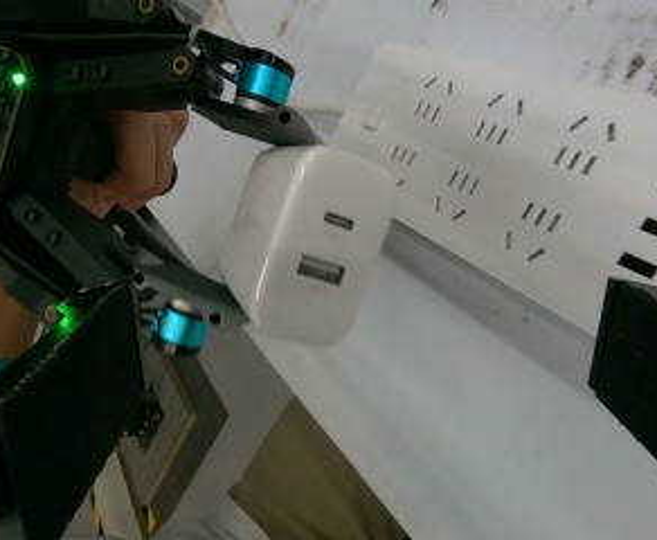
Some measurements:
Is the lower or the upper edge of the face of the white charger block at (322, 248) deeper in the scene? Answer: Lower.
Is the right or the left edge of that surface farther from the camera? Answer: Right.
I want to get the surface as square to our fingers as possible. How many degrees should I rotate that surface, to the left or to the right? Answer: Turn it left by 18 deg.
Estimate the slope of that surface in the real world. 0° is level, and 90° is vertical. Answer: 71 deg.
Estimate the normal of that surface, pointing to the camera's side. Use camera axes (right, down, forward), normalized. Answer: [0.34, 0.27, -0.90]
